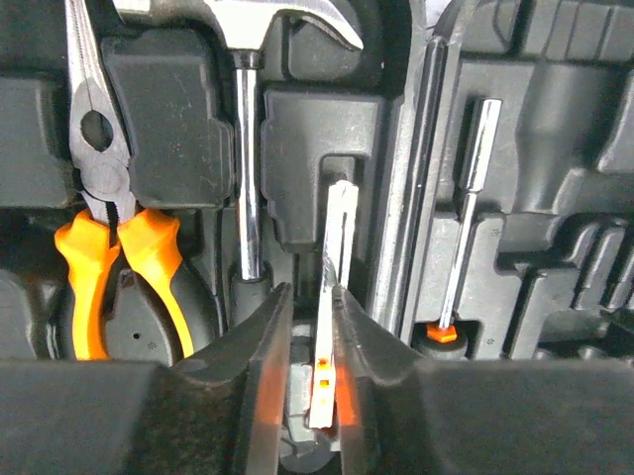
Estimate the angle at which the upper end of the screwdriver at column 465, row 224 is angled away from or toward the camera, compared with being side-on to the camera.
toward by 20°
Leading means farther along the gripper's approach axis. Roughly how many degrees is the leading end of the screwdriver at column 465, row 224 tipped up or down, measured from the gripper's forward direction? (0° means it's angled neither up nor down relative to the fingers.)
up by 63°
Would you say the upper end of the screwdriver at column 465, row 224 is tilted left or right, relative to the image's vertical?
right
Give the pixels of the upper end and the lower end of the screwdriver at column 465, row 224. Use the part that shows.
column 489, row 98 and column 442, row 343
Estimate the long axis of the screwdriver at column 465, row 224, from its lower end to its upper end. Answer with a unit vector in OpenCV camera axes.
(0.03, -0.92, -0.38)
